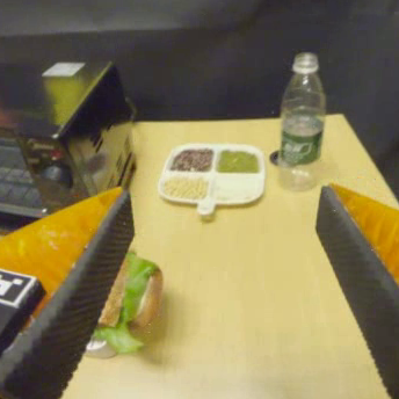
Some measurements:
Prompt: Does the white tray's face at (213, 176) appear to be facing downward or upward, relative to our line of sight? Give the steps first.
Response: Normal (right, down, forward): (-0.05, -0.70, -0.71)
Result: Upward.

